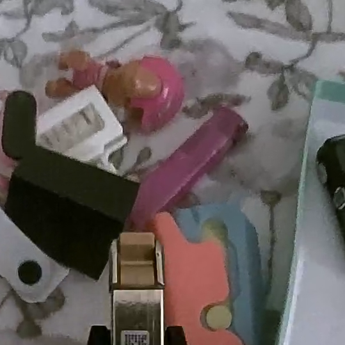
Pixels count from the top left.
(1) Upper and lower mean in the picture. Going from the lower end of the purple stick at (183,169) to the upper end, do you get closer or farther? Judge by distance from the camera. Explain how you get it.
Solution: Ends: upper (238,113); lower (128,225)
Axis, lower to upper (right, down, forward): x=0.67, y=-0.68, z=0.29
Result: Farther.
